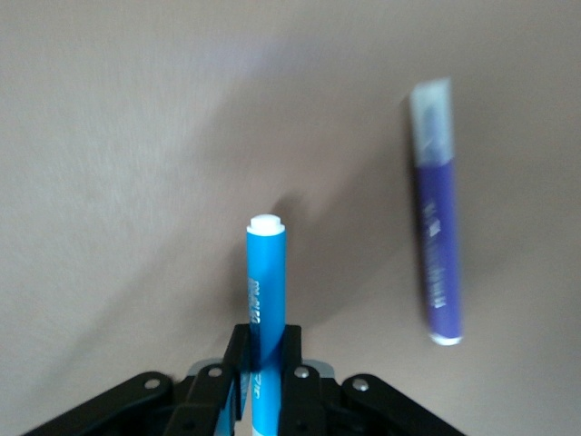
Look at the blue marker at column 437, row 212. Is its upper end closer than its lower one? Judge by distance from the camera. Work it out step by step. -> Ends: upper column 428, row 81; lower column 446, row 345
Axis, lower to upper (right, down, forward): [-0.16, -0.96, -0.21]
Result: yes
